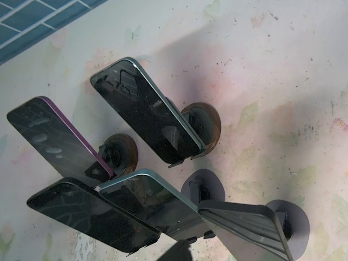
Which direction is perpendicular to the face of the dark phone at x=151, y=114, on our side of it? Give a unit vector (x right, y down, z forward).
x=-0.40, y=0.53, z=-0.75
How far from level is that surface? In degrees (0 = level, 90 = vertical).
43°
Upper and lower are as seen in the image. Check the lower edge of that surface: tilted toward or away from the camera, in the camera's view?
away from the camera
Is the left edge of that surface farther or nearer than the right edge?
farther
